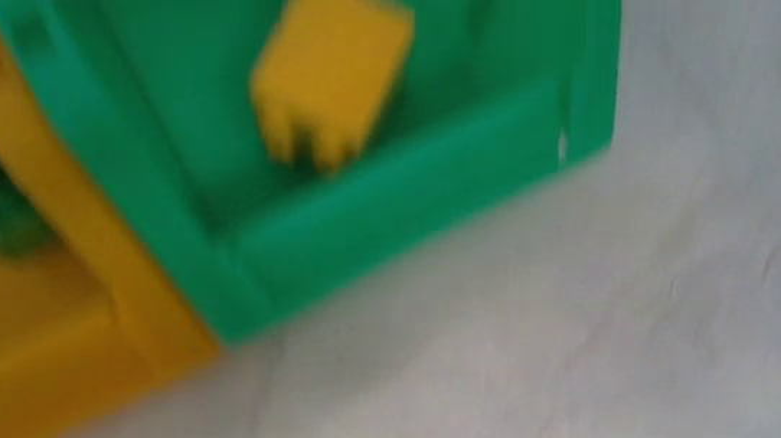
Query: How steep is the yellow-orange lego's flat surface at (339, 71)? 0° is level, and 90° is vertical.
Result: 2°
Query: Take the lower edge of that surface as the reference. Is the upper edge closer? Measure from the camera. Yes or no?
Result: no
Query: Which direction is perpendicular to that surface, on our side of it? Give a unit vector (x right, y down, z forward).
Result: (0.10, -0.25, -0.96)
